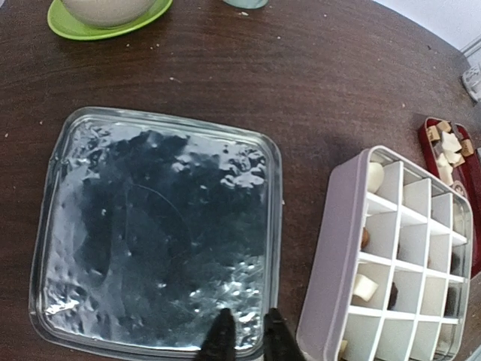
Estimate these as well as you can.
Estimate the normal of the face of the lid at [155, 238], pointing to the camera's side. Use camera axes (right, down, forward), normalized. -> x=0.25, y=-0.29, z=-0.92
